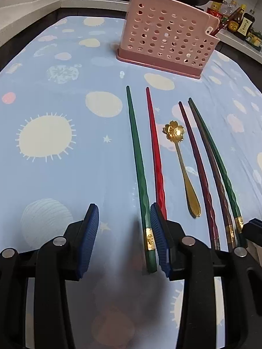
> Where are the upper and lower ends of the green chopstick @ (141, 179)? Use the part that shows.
(127, 86) and (151, 273)
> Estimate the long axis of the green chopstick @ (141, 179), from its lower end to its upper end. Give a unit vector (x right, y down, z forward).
[-0.09, -0.89, 0.45]
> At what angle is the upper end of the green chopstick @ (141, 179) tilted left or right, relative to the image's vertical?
left by 7 degrees
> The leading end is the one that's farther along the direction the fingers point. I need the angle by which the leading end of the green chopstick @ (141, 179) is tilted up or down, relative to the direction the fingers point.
up by 43 degrees
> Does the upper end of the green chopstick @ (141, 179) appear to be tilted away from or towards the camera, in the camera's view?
away
